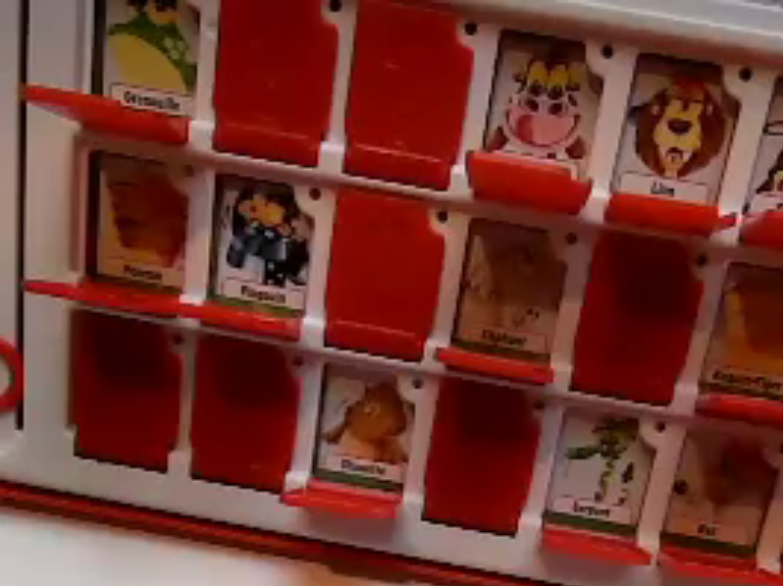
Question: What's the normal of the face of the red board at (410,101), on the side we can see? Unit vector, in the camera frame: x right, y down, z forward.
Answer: x=-0.13, y=0.04, z=-0.99

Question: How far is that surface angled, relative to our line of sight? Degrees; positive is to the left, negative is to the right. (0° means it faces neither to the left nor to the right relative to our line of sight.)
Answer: 6

